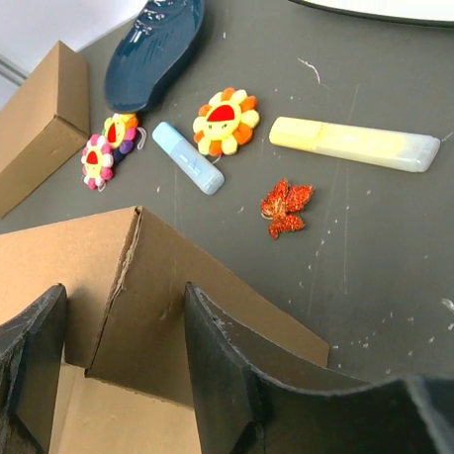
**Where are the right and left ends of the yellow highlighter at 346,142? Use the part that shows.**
434,158 and 270,128

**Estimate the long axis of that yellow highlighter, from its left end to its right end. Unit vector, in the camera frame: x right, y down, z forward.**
(0.73, 0.34, -0.60)

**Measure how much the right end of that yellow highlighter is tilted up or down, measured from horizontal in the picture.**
10° down.

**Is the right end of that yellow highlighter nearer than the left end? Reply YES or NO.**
YES

